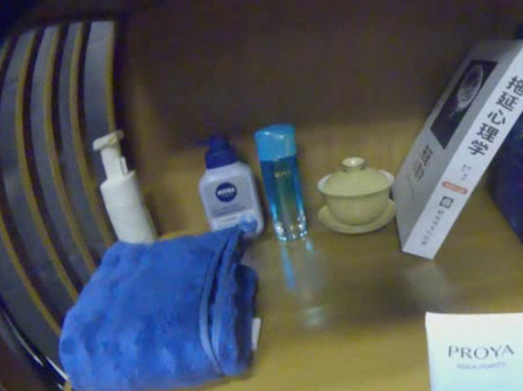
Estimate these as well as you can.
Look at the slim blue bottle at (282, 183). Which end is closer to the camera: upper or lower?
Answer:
Upper
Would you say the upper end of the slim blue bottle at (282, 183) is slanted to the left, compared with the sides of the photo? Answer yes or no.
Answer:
Yes
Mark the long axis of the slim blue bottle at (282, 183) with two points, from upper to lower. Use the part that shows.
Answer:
(274, 125) and (294, 241)
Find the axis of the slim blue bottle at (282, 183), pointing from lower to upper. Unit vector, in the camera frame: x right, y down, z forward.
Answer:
[-0.21, -0.89, -0.41]
